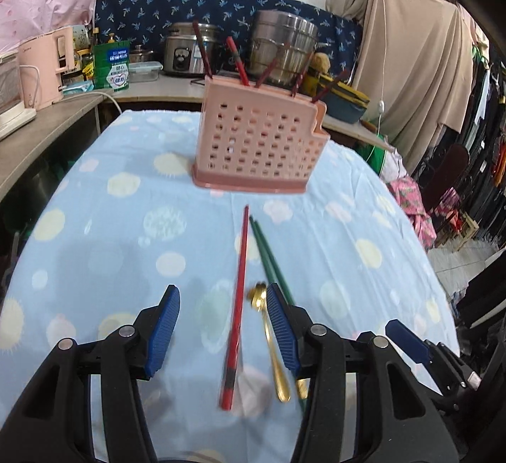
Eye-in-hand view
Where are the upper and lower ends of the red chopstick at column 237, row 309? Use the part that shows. column 246, row 205 and column 225, row 410
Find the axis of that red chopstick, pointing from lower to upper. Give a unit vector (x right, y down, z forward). x=0.03, y=-0.74, z=0.67
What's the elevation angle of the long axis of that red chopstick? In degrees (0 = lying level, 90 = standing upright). 1 degree
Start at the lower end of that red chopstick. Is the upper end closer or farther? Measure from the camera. farther
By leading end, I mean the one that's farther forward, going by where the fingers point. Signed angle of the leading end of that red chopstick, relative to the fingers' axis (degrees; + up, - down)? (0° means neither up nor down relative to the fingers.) 33
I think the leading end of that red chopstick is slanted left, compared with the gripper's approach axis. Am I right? no
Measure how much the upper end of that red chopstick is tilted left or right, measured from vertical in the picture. 6 degrees right
